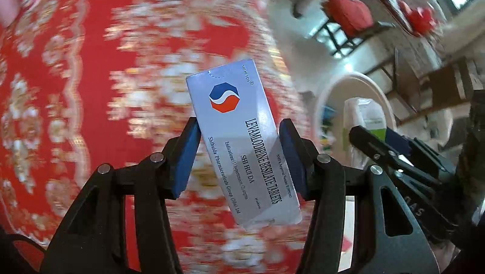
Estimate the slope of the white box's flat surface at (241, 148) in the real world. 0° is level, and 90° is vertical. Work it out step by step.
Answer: Normal (right, down, forward): (0.04, 0.10, -0.99)
Up: (0.26, -0.09, -0.96)
Result: 17°
